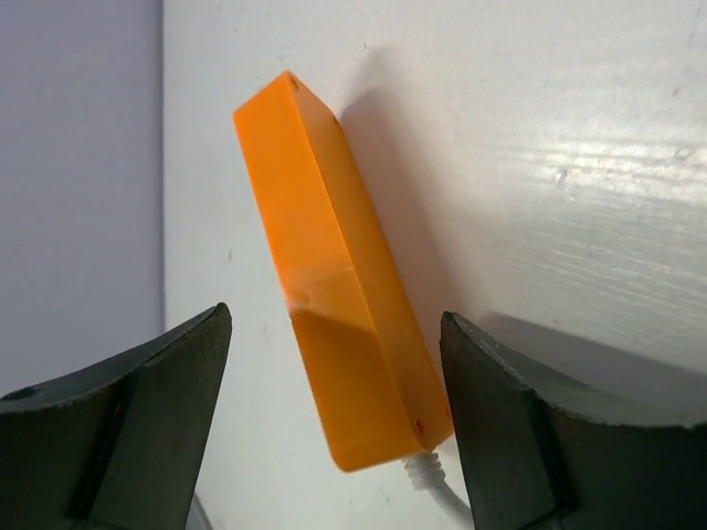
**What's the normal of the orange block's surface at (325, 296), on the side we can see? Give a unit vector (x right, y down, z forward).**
[-0.51, -0.06, -0.86]

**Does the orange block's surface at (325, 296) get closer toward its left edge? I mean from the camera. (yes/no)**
no

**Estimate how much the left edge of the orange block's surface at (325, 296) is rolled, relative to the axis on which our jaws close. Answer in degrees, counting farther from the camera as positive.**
30

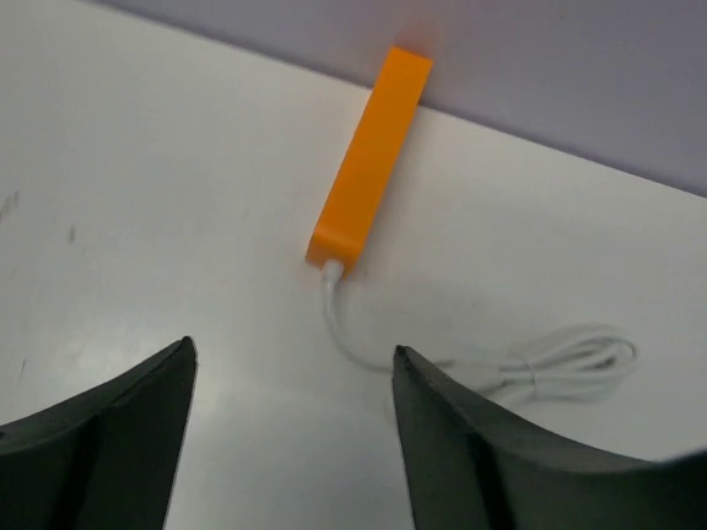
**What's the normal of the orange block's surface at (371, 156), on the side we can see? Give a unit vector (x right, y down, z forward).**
[0.22, -0.31, -0.92]

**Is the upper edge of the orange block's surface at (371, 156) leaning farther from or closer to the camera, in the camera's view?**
farther

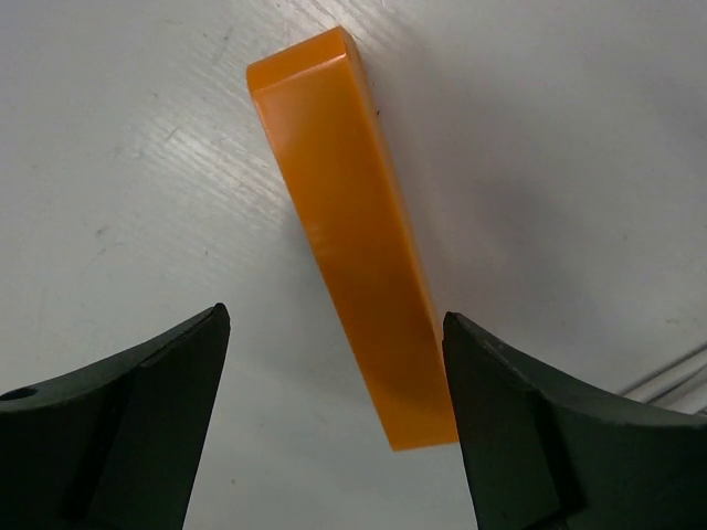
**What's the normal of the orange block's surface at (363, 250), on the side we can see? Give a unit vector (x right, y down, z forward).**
[-0.07, 0.40, -0.92]

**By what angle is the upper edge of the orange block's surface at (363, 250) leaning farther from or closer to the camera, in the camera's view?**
closer by 21°

